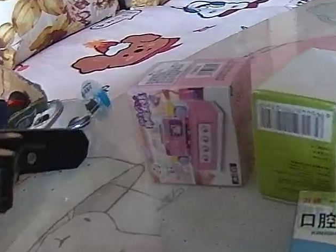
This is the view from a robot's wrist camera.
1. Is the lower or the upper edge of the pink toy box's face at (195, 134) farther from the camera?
lower
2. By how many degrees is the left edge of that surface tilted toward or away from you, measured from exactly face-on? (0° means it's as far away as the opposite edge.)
away by 23°
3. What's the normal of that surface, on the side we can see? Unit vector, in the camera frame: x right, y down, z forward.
x=-0.39, y=0.50, z=-0.77
